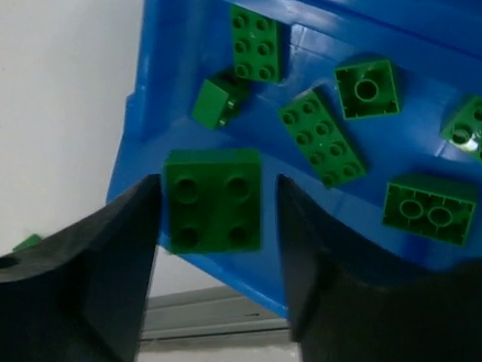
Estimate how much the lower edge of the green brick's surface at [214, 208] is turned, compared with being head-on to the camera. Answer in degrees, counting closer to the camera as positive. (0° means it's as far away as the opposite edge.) -21
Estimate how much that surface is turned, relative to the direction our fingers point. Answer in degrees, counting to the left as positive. 4
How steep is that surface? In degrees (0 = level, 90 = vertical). 28°.
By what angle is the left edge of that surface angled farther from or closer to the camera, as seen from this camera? 6° farther.
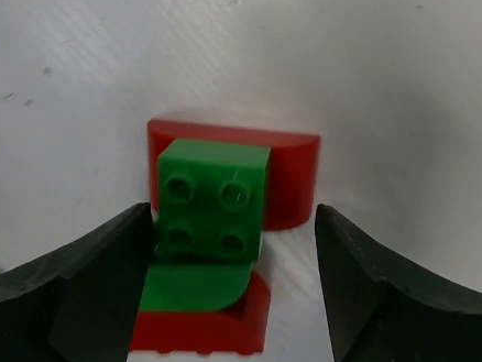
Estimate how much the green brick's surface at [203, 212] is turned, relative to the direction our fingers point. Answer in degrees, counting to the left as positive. 2
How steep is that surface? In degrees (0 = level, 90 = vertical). 6°.
